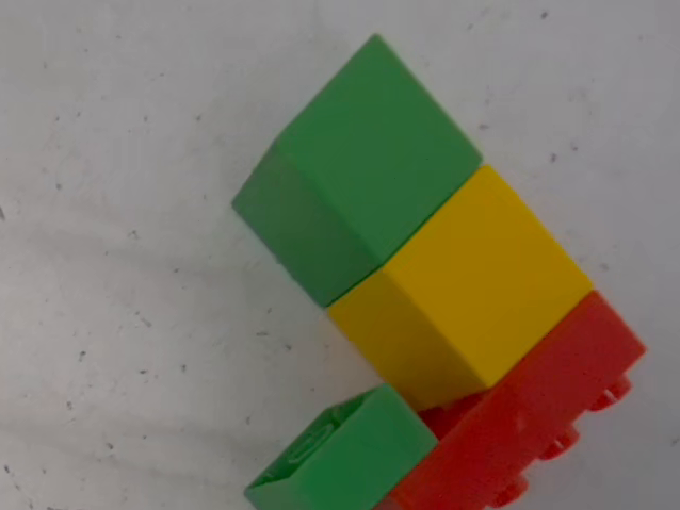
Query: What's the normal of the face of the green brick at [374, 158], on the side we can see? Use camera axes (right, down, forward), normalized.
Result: (0.40, -0.34, -0.85)
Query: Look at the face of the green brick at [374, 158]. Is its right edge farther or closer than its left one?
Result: Farther
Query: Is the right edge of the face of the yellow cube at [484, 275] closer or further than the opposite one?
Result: Further
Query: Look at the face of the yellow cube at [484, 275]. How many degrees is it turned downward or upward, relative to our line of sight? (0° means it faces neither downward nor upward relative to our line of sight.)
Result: Upward by 19°
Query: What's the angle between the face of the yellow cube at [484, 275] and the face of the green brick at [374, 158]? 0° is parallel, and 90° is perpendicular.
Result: 1°
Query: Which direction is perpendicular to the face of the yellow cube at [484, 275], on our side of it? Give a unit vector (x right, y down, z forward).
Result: (0.40, -0.33, -0.86)
